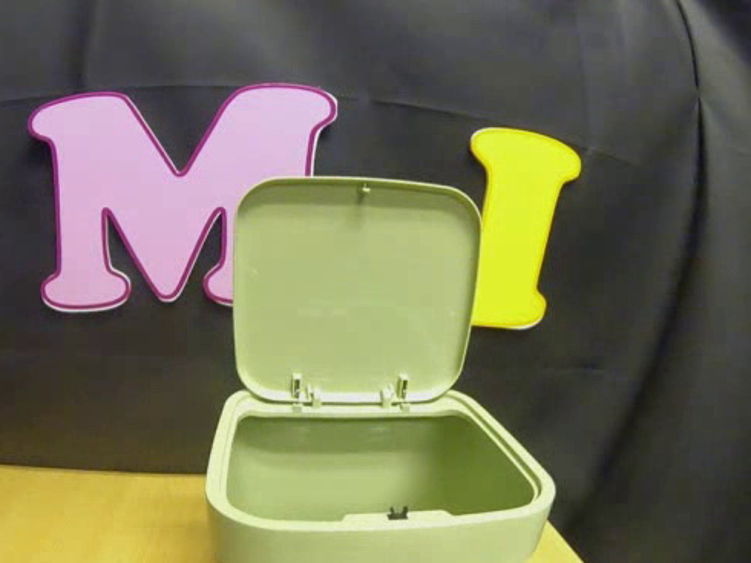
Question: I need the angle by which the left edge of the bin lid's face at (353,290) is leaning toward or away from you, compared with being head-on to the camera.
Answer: 11° toward.

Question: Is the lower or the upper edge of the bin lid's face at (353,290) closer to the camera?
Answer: Upper.

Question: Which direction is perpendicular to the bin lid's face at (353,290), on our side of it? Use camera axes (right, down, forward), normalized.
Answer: (0.23, 0.13, -0.96)

